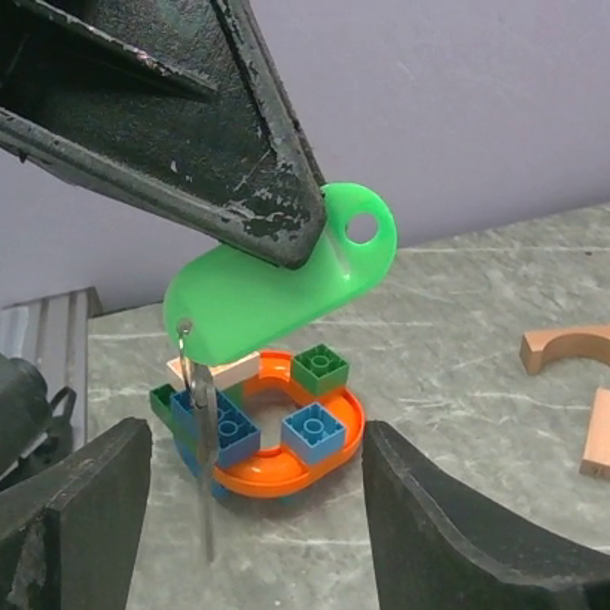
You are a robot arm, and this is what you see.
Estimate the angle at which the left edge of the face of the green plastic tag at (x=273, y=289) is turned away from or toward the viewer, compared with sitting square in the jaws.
11° away
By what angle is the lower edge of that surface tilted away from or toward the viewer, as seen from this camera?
6° toward
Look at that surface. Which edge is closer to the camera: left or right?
right
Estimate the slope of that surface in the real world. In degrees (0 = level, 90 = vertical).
49°
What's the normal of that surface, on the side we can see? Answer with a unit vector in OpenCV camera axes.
[-0.16, -0.08, -0.98]
